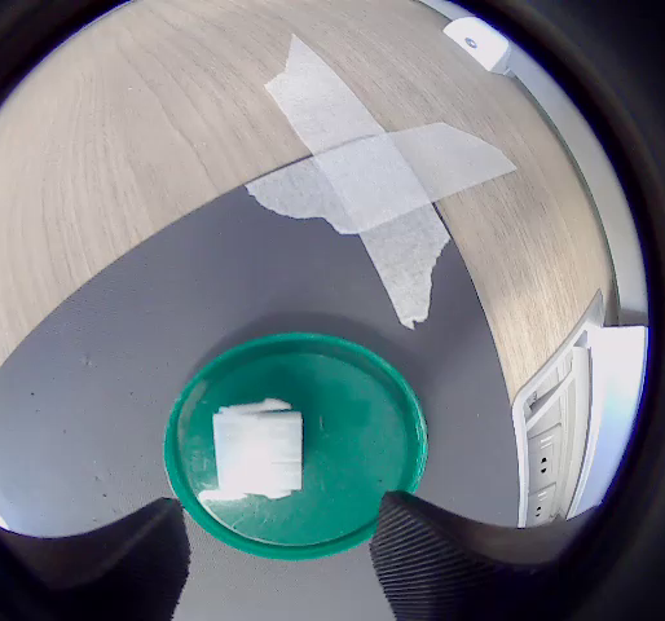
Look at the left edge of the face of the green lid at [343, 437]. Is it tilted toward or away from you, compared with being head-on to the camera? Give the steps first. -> Normal (right, down, forward): [0.16, 0.02, -0.99]
Result: toward
